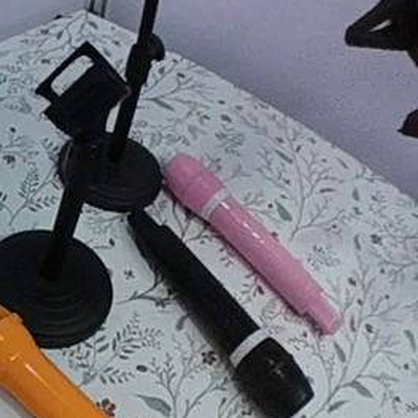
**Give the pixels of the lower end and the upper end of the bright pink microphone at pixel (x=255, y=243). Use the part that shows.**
(x=337, y=330) and (x=169, y=161)

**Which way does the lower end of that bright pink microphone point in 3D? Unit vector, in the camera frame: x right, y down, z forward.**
x=0.72, y=0.66, z=-0.23

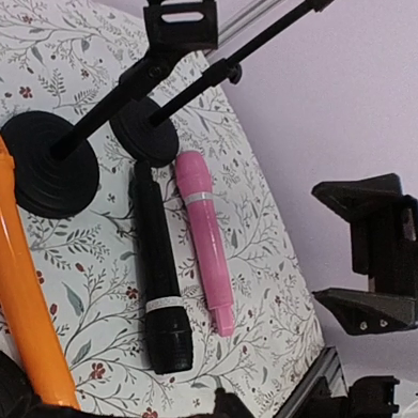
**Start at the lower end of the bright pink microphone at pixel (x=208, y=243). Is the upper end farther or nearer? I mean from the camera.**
farther

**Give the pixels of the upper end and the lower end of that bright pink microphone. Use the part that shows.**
(x=187, y=151) and (x=225, y=336)

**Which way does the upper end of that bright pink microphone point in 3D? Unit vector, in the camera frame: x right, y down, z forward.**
x=-0.21, y=-0.94, z=0.26

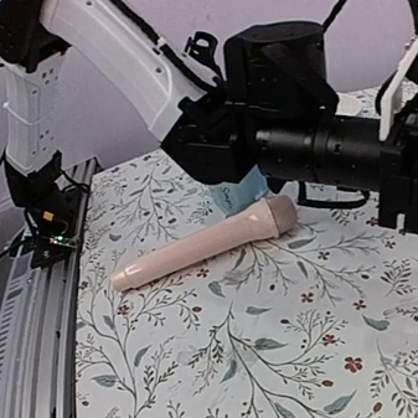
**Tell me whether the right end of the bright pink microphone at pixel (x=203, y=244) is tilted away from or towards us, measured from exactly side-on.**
towards us

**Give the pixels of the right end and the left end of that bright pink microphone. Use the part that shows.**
(x=295, y=207) and (x=112, y=284)

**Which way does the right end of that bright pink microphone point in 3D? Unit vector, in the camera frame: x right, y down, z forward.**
x=0.92, y=-0.37, z=-0.09

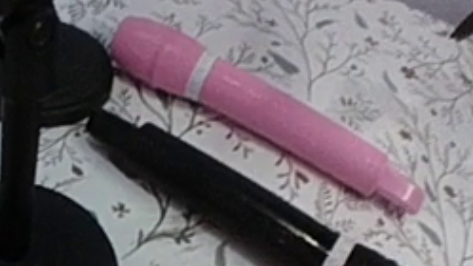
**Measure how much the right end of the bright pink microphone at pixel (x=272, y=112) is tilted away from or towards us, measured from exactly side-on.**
1 deg towards us

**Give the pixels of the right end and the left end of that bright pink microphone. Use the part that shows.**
(x=422, y=205) and (x=116, y=35)

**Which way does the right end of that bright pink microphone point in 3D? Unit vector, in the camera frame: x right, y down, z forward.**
x=0.89, y=0.46, z=-0.05

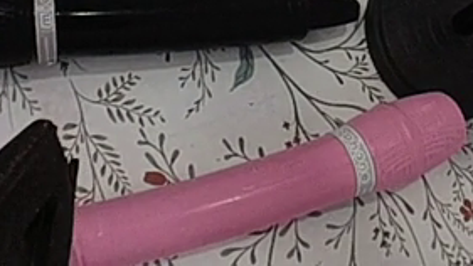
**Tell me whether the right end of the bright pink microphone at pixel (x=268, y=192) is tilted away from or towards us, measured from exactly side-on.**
away from us

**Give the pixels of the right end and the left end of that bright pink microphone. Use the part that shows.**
(x=462, y=115) and (x=65, y=245)

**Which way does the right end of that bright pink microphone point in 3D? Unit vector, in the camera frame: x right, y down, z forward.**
x=0.94, y=-0.28, z=0.22

